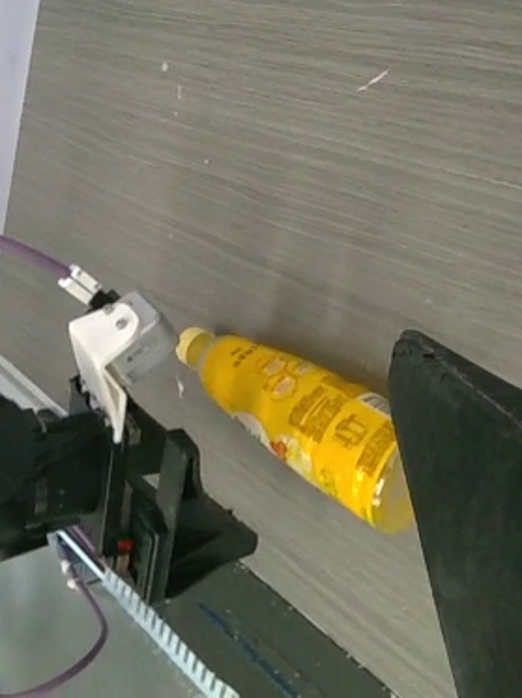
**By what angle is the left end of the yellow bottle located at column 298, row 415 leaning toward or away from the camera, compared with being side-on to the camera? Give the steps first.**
Ends: left column 186, row 330; right column 421, row 508
Axis, right to left (right, down, forward): x=-0.57, y=-0.39, z=0.72
Result: 43 deg away.

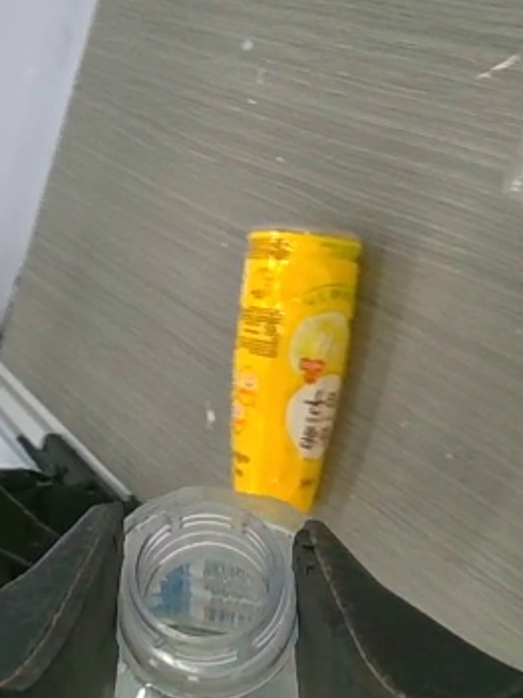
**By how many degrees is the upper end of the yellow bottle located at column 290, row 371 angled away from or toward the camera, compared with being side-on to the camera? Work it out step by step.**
Ends: upper column 310, row 232; lower column 270, row 506
Axis, lower to upper (right, down, forward): x=0.13, y=-0.98, z=-0.11
Result: 8 deg toward.

